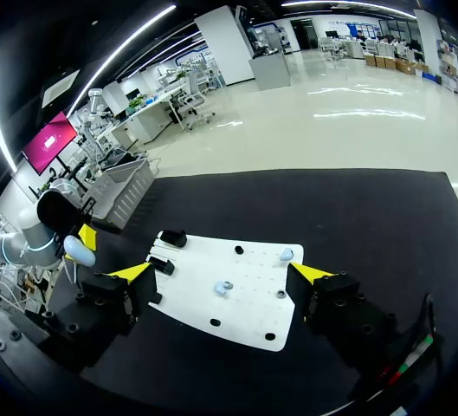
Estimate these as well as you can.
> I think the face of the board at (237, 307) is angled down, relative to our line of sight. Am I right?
no
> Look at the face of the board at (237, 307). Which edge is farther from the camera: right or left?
the left edge
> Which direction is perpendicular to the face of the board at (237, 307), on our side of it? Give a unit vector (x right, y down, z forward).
[-0.36, -0.61, -0.70]
